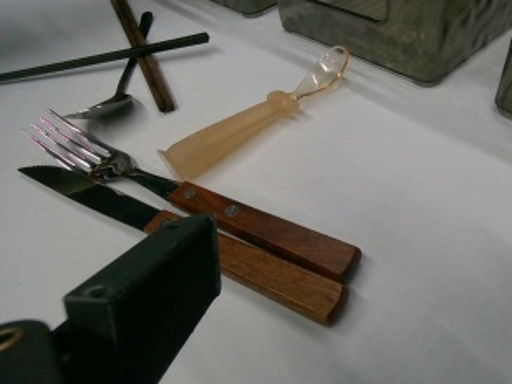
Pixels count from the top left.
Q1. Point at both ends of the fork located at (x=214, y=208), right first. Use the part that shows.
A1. (x=355, y=268) and (x=27, y=129)

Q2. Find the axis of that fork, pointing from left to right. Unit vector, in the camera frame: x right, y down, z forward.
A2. [0.74, 0.29, -0.61]

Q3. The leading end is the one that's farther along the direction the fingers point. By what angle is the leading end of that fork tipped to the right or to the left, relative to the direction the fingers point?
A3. Left by 62 degrees.

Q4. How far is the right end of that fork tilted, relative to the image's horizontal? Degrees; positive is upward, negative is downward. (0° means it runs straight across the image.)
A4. -23

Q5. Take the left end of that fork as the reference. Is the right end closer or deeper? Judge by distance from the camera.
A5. Closer.

